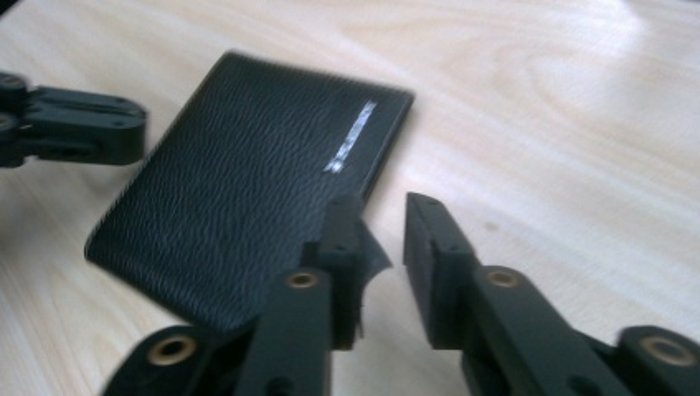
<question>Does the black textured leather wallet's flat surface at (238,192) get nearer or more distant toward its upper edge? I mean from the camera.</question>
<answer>more distant</answer>
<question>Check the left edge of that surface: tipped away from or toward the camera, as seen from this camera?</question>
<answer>away</answer>
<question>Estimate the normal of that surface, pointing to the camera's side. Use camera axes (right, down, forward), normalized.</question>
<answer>x=-0.22, y=-0.38, z=-0.90</answer>
